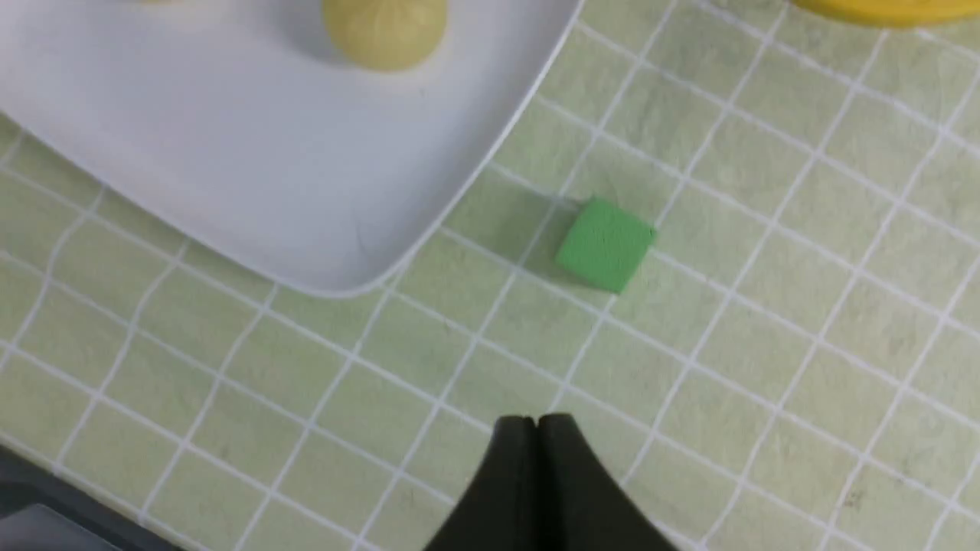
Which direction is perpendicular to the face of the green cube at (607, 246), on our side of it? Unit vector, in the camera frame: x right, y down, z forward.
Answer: (-0.01, -0.04, -1.00)
